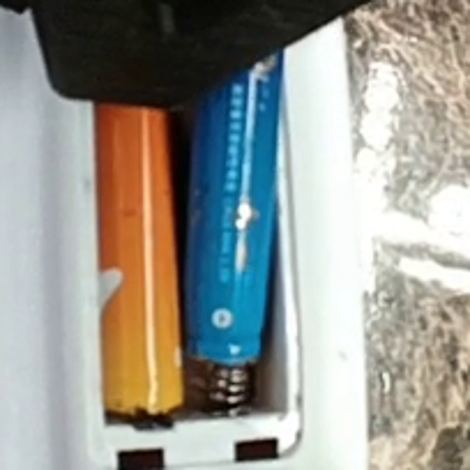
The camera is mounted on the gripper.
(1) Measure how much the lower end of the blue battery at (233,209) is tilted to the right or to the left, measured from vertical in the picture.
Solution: Left by 6 degrees.
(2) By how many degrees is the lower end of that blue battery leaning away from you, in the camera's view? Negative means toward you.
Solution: -4
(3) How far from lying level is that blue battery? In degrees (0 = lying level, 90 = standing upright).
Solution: 5 degrees.
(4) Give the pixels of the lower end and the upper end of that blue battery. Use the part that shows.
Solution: (216,365) and (247,53)
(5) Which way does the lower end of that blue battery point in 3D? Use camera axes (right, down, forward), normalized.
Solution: [-0.10, 0.99, -0.04]
